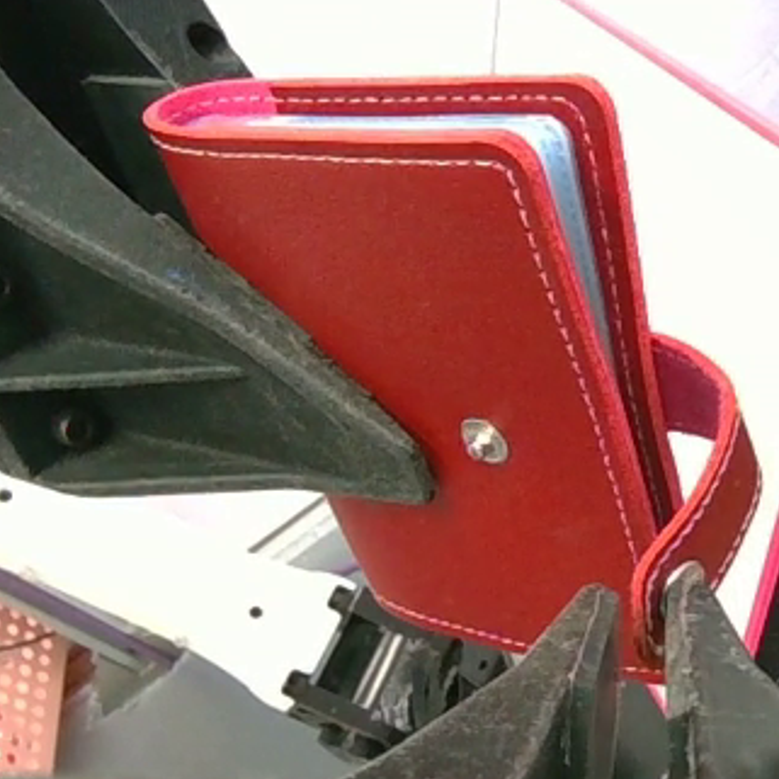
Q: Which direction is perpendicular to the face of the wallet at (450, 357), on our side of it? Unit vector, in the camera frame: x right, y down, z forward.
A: x=-0.59, y=0.56, z=-0.58
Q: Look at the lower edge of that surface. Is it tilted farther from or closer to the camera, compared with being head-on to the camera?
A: Farther.
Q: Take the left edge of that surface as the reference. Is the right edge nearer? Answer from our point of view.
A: Yes.
